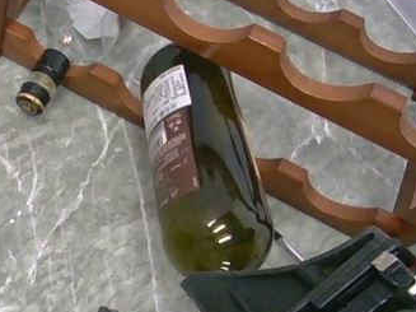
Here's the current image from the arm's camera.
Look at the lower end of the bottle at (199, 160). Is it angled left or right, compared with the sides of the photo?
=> Right
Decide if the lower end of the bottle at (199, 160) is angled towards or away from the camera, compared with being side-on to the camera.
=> Towards
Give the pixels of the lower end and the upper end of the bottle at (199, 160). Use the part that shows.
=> (224, 272) and (172, 44)
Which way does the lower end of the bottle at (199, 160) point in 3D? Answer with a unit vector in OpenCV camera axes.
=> (0.20, 0.77, -0.60)
